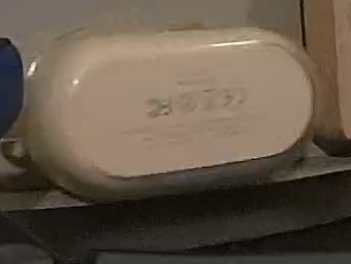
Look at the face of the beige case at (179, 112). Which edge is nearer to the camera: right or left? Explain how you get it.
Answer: Normal (right, down, forward): (0.32, 0.05, -0.94)
Result: left
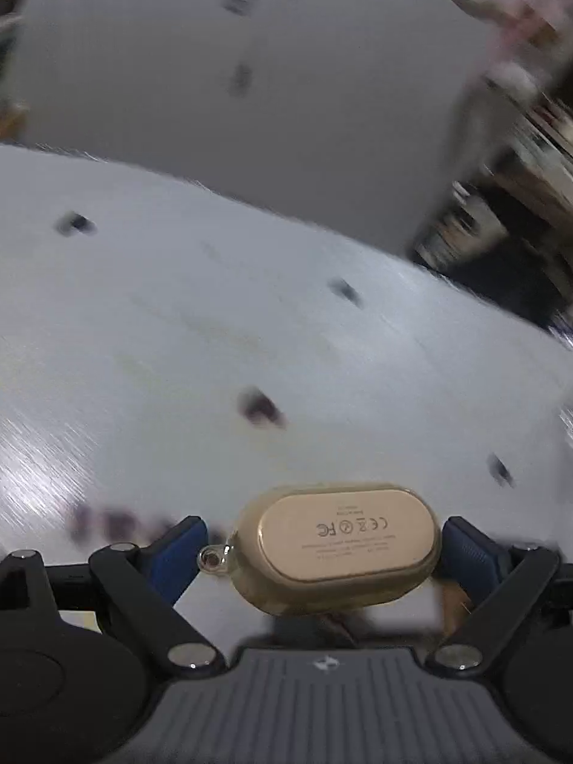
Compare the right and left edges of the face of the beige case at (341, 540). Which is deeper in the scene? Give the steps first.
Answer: Normal (right, down, forward): (0.12, -0.68, -0.73)
Result: right
